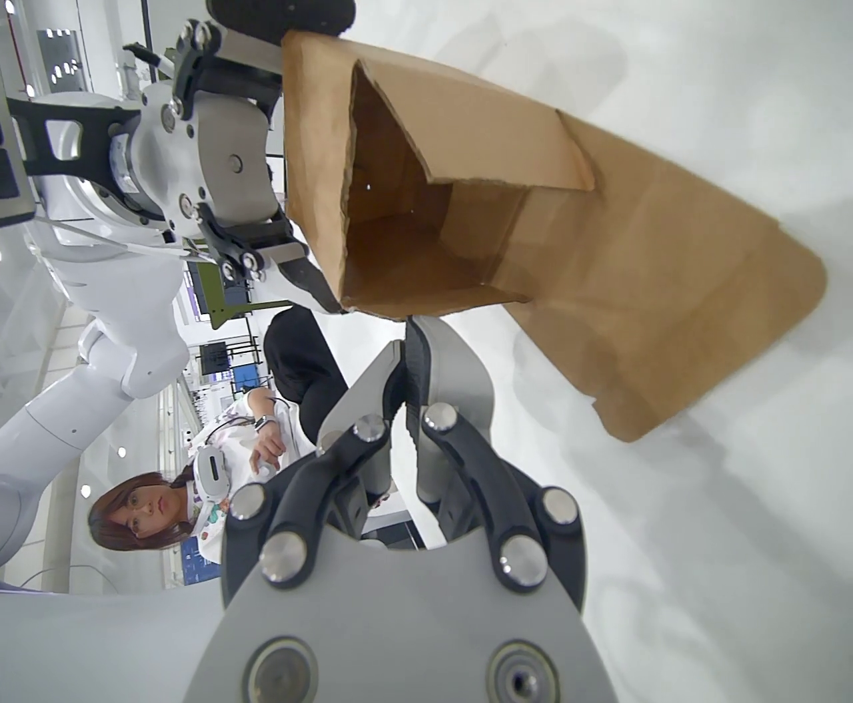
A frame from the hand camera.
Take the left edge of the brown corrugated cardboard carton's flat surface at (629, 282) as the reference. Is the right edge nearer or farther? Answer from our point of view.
Nearer

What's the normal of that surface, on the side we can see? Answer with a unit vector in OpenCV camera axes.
(-0.83, 0.24, -0.51)

